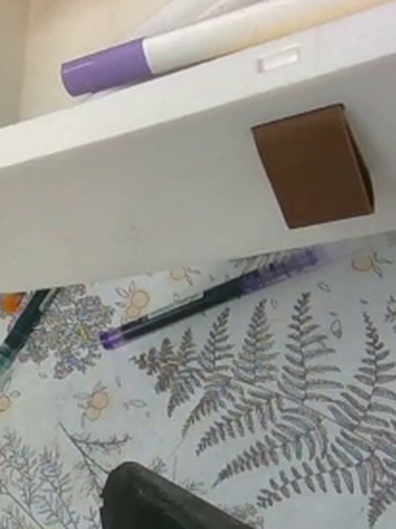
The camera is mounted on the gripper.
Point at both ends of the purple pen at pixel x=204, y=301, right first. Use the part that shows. x=316, y=254 and x=101, y=344
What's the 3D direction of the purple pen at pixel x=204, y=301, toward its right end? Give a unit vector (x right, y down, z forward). [0.91, -0.40, -0.13]
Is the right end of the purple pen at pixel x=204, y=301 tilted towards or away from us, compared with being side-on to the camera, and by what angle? Towards by 8 degrees
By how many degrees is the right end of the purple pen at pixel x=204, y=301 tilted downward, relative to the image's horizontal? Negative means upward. -23
